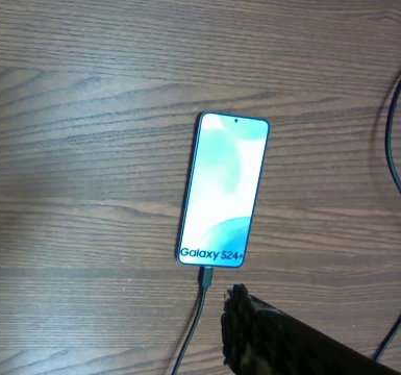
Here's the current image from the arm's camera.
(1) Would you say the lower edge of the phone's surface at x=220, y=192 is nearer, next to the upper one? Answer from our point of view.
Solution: no
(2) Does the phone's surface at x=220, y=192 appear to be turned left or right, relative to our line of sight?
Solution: right
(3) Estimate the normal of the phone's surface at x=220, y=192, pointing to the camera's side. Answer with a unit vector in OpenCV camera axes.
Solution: (0.42, 0.14, -0.89)
